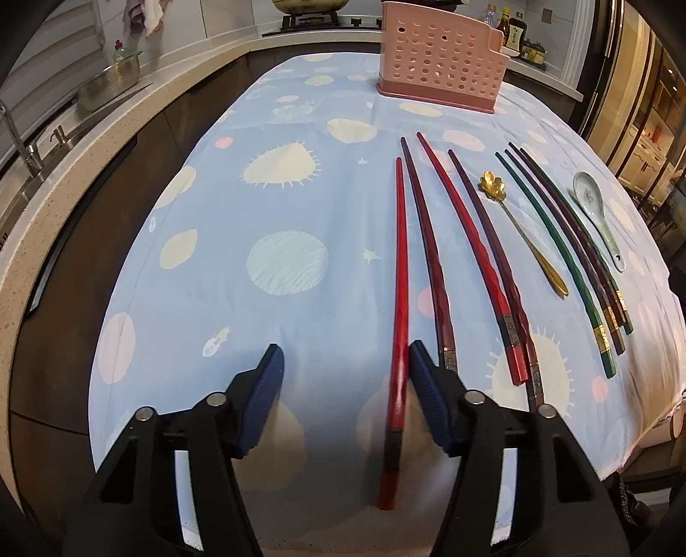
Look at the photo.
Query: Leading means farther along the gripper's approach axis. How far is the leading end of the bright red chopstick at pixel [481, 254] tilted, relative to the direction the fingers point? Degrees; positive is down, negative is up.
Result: -43
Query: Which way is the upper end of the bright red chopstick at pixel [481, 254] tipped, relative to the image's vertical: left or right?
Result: Left
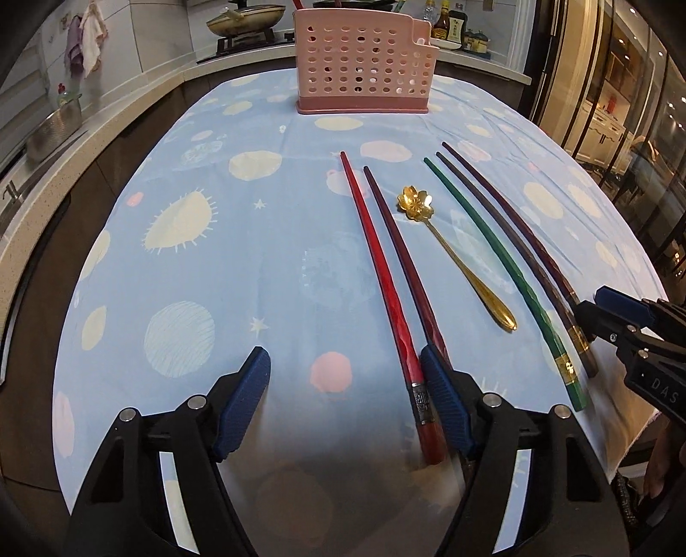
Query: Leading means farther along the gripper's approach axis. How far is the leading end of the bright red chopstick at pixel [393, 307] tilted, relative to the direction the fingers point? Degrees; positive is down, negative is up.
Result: -41
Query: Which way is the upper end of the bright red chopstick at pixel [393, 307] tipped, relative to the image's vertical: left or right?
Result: Left
